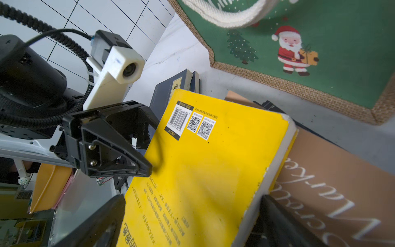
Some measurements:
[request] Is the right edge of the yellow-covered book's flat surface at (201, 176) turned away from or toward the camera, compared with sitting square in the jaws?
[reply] toward the camera
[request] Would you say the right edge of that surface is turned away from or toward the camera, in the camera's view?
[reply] toward the camera
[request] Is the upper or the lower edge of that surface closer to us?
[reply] the lower edge
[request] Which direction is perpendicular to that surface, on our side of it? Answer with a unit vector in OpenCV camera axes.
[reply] [-0.62, -0.38, -0.68]
